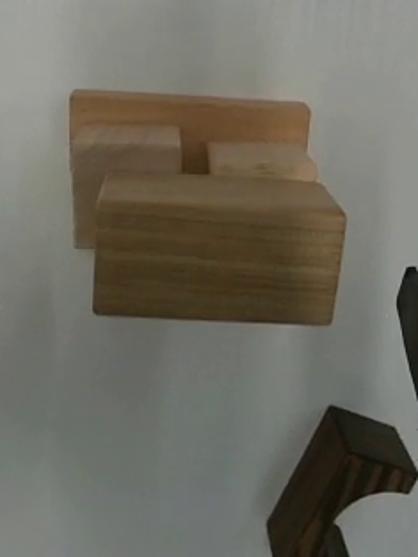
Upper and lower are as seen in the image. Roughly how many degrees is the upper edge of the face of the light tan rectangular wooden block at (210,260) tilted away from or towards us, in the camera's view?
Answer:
Towards by 23 degrees.
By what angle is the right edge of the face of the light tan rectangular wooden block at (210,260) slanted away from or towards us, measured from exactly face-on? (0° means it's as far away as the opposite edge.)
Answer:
Away by 4 degrees.
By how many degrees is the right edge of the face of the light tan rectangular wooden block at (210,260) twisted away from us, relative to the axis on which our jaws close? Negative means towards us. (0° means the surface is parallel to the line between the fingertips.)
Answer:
4
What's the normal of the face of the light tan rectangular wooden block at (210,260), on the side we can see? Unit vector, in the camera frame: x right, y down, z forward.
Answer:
(0.06, 0.41, -0.91)
